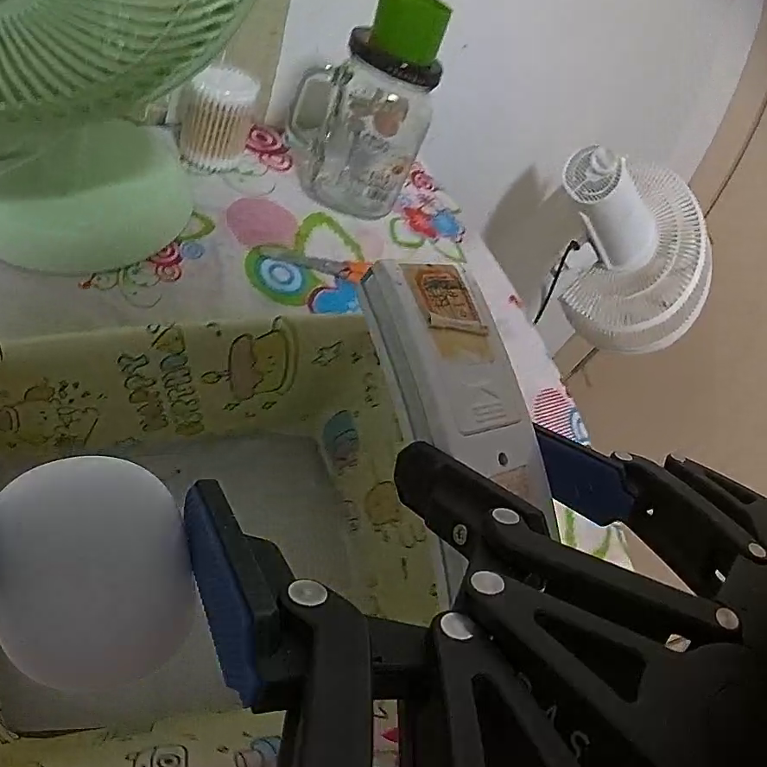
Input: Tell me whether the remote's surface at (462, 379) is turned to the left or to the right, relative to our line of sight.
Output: right
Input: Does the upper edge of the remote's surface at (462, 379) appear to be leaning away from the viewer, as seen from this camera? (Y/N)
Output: Y
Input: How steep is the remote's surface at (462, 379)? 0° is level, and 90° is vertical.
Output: 8 deg
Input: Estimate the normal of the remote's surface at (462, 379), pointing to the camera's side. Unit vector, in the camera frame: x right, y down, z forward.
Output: x=0.52, y=-0.40, z=-0.76
